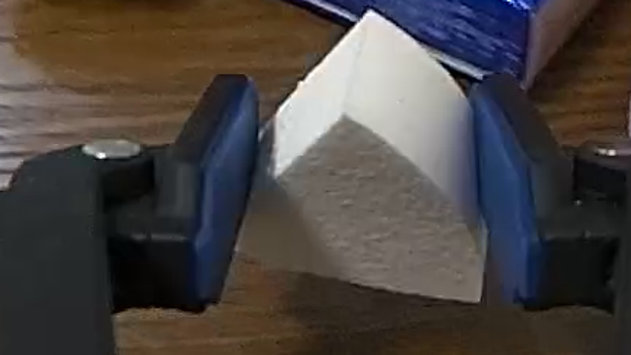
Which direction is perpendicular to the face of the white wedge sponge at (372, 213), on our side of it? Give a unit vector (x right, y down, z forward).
[-0.12, 0.67, -0.73]
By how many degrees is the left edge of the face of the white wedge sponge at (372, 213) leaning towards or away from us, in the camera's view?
6 degrees away
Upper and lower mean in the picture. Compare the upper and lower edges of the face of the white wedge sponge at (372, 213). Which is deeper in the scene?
Lower
